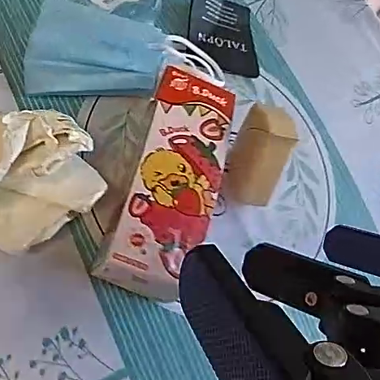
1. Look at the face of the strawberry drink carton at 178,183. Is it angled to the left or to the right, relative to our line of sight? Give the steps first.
Normal (right, down, forward): x=0.40, y=-0.36, z=-0.84
Result: To the right
